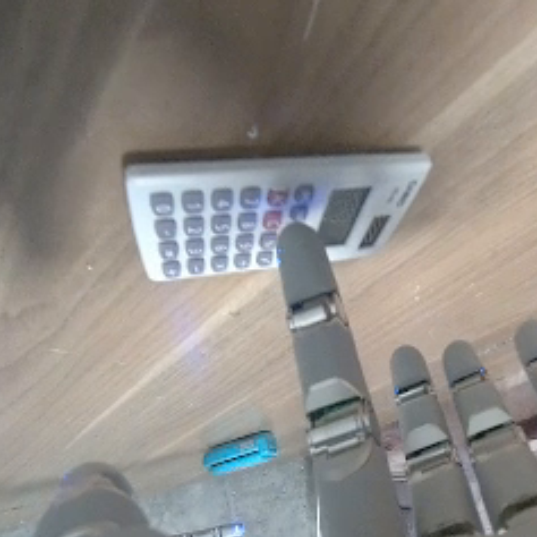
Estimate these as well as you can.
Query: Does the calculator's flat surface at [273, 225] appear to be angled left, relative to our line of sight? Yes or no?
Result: No.
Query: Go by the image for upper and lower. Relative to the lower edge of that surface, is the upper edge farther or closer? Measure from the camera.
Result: Closer.
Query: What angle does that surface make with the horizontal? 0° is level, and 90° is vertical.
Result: 3 deg.
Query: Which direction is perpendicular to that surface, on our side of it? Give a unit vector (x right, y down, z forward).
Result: x=0.22, y=0.88, z=-0.43
